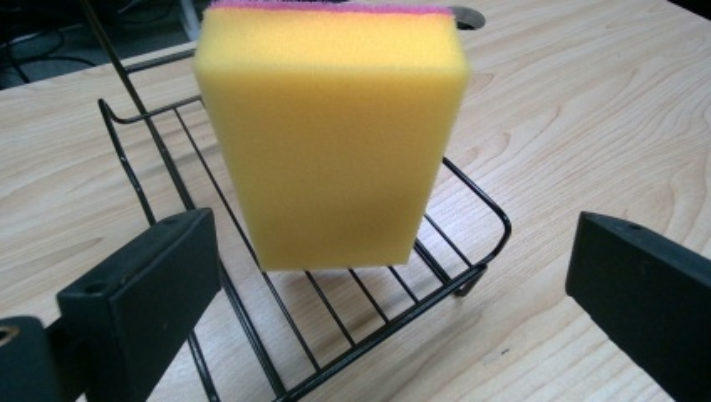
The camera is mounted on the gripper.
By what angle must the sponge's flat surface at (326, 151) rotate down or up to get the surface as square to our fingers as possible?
Turn it up by 35 degrees
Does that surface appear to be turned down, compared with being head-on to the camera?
Yes
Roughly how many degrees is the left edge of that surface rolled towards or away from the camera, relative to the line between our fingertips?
Towards the camera by 3 degrees
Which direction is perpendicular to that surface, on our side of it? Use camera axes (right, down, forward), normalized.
[0.05, 0.79, -0.61]
